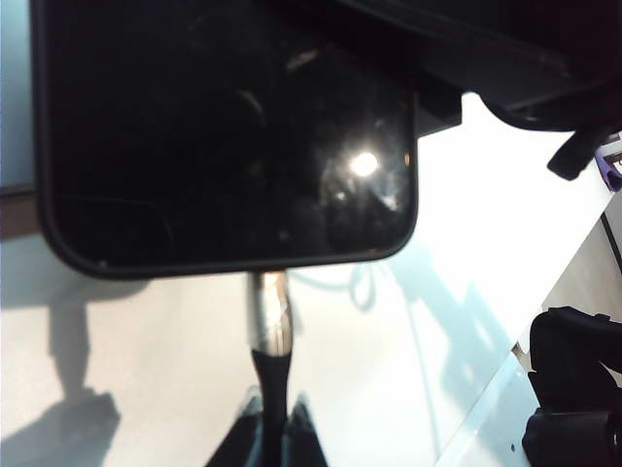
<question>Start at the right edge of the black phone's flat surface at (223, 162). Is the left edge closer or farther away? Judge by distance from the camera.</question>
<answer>Closer.</answer>
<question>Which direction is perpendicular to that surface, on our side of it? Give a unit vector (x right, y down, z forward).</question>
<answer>x=0.44, y=0.01, z=-0.90</answer>
